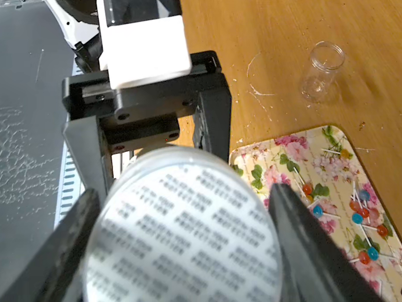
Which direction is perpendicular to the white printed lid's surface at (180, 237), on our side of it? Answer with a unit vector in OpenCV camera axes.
x=0.13, y=0.08, z=-0.99
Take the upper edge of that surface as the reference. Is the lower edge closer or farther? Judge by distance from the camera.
Farther.
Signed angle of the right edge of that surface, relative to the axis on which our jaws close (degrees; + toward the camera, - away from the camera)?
-3
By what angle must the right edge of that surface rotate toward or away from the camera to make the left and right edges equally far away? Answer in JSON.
{"turn": "toward", "degrees": 4}
